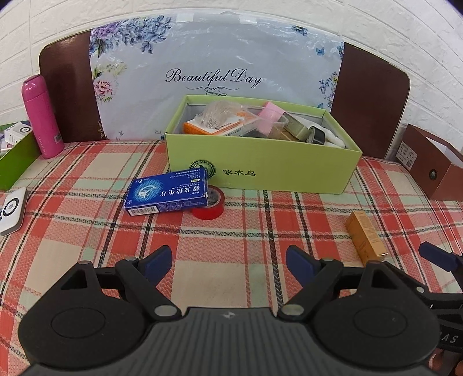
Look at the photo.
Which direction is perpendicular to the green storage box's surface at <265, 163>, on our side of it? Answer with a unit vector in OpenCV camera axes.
(0.00, 0.70, -0.72)
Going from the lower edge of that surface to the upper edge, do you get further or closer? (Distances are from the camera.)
Closer.
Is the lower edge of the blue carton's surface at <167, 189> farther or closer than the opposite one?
Closer.
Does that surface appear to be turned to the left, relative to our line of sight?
Yes.
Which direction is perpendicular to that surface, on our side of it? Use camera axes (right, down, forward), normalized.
(-0.12, -0.71, -0.70)
